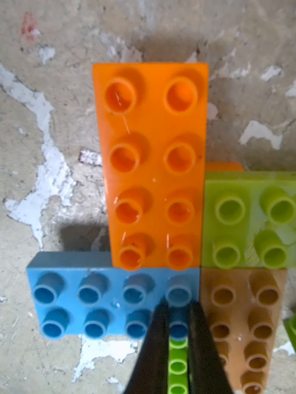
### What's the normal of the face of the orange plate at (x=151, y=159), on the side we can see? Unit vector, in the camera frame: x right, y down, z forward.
(-0.10, 0.41, -0.91)

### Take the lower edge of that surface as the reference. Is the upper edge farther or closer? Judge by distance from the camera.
Closer.

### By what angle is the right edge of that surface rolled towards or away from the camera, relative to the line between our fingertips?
1 degree away.

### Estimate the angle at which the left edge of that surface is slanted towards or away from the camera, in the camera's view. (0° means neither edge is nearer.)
5 degrees away.

